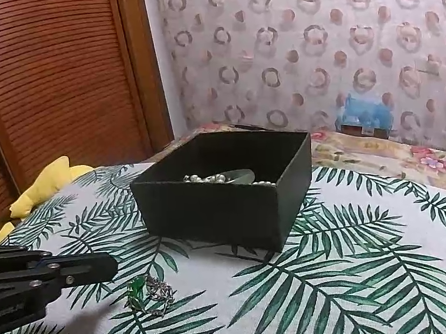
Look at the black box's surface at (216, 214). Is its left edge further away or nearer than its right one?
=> further away
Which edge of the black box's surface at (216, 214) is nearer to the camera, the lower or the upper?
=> the upper edge
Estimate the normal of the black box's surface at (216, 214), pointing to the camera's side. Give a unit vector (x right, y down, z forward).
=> [-0.40, 0.43, -0.81]
